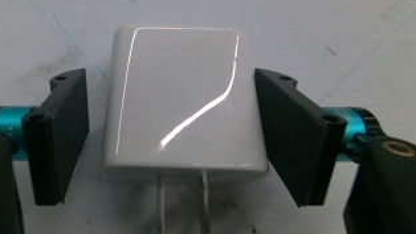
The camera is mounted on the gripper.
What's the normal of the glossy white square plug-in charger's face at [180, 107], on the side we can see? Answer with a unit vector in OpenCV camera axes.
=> [0.26, -0.32, -0.91]
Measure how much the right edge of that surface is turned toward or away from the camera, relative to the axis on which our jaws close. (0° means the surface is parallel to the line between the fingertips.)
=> Away from the camera by 4 degrees.
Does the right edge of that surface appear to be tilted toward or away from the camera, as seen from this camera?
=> Away from the camera.
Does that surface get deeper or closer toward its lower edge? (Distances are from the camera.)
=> Closer.
